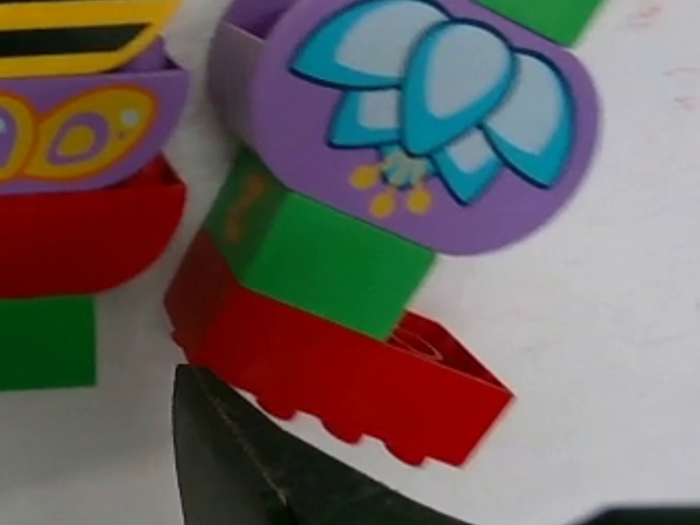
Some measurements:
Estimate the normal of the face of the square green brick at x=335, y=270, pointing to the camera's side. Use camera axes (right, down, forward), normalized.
[0.35, 0.39, -0.85]
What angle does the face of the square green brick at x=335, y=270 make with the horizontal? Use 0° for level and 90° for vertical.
2 degrees
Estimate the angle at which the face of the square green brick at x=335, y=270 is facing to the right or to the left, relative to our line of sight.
to the right by 21 degrees
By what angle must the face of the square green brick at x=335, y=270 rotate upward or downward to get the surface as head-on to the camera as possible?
turn it upward by 25 degrees
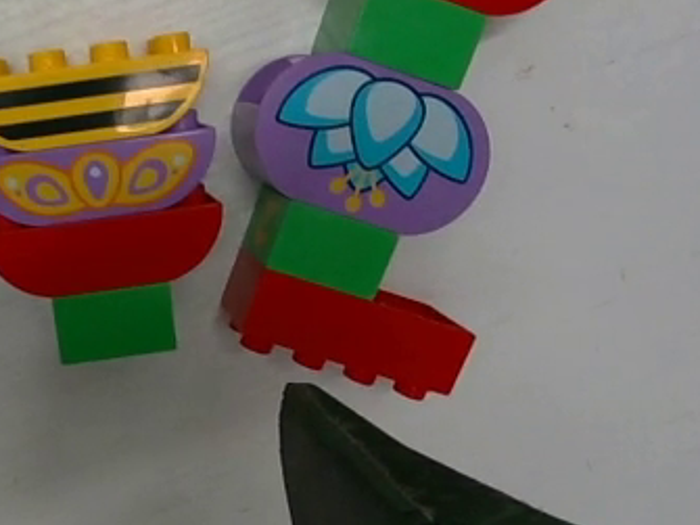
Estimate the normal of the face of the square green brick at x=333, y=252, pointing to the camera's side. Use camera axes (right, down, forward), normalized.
[0.31, 0.23, -0.92]
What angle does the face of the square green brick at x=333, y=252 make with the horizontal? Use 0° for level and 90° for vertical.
1 degree
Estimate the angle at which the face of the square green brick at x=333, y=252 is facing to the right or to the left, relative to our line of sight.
to the right by 18 degrees
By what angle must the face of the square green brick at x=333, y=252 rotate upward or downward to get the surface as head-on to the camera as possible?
turn it upward by 13 degrees
